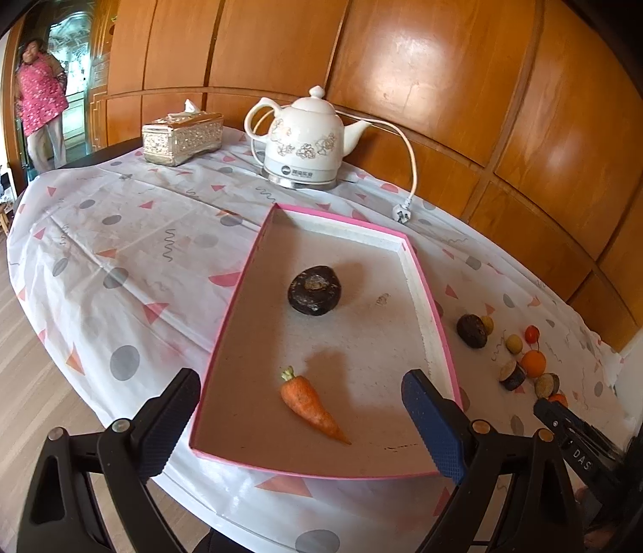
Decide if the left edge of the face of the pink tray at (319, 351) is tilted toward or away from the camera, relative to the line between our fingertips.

Toward

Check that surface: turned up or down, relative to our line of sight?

Up

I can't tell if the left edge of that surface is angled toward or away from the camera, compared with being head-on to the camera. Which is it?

Toward

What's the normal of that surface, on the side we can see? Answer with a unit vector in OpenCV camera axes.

(0.24, -0.73, -0.63)

